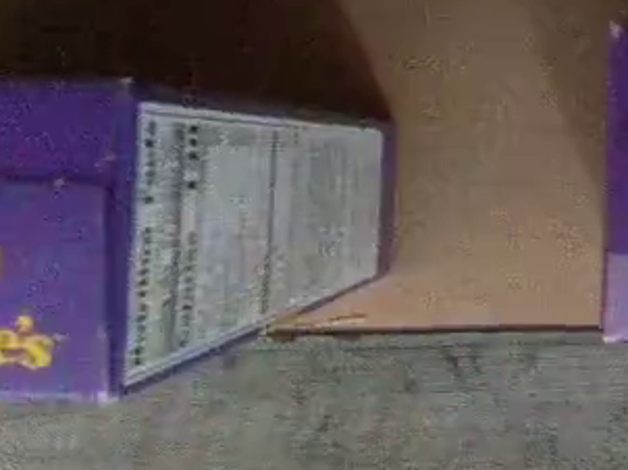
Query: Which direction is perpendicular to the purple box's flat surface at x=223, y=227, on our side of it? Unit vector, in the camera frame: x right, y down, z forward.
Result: (0.97, 0.04, -0.24)
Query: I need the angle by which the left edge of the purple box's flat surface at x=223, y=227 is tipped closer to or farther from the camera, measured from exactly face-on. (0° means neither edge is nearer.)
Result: 73° closer to the camera
